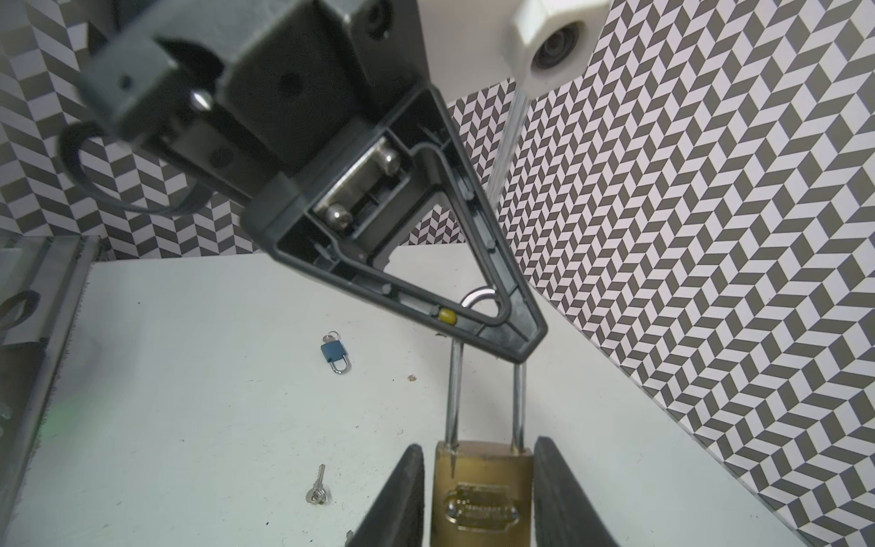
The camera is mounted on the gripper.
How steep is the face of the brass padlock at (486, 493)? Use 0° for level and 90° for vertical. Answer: 45°
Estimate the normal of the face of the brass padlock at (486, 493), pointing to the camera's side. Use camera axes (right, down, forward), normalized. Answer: (0.02, -0.23, -0.97)
